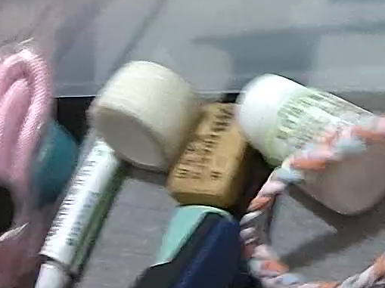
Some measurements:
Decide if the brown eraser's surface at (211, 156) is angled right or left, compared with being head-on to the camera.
left
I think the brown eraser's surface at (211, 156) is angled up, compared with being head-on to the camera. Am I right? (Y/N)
Y
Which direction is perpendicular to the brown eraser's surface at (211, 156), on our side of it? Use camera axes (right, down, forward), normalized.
(-0.42, -0.62, -0.66)
